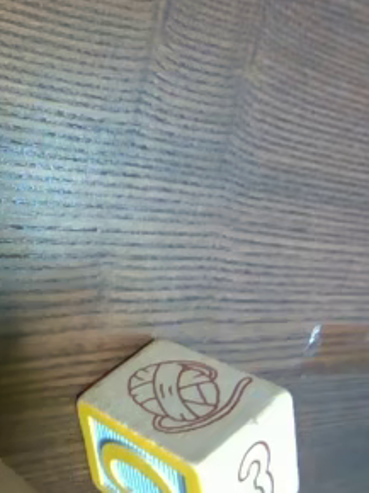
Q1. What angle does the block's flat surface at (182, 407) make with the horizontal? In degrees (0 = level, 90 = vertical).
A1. 90 degrees.

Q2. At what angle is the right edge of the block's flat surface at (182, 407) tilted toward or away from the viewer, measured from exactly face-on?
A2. Toward by 3 degrees.

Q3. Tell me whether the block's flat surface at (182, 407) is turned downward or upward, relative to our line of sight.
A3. Up.

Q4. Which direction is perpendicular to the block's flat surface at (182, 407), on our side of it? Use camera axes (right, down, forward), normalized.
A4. (-0.08, -0.86, -0.51)

